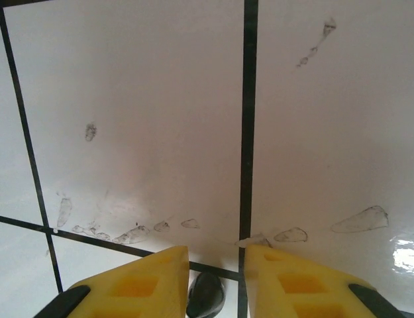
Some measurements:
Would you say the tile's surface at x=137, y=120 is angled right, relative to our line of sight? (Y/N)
N
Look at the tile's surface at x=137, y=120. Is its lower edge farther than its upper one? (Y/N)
Y
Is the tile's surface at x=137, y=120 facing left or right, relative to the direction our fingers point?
Left.
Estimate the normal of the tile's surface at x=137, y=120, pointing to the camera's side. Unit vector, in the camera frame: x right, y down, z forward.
[-0.36, 0.26, -0.89]
